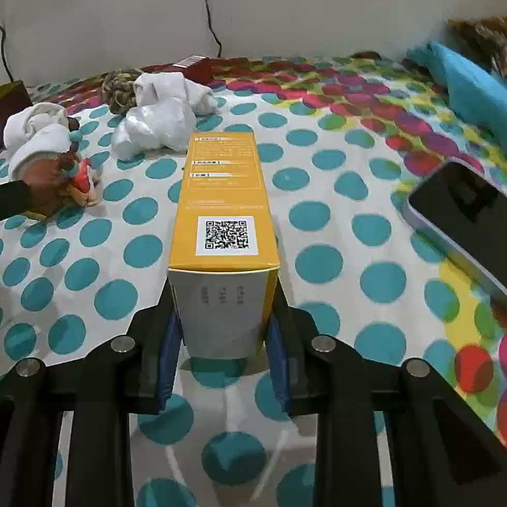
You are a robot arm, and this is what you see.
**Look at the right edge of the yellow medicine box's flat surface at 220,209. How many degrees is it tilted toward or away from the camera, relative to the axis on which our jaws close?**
2 deg toward

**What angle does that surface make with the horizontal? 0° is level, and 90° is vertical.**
9 deg

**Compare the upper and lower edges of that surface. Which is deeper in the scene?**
upper

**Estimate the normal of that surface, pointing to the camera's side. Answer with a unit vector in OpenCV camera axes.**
(0.03, -0.67, -0.74)

